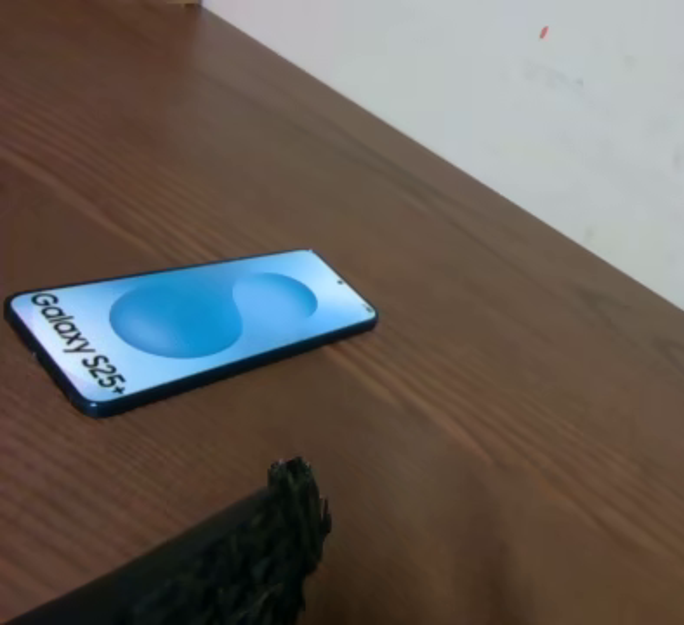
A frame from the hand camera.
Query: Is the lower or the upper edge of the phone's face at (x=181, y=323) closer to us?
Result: the lower edge
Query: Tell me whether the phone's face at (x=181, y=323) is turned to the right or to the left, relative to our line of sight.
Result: to the right
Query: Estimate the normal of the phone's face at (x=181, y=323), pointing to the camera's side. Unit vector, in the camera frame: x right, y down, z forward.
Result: x=0.27, y=-0.74, z=-0.61
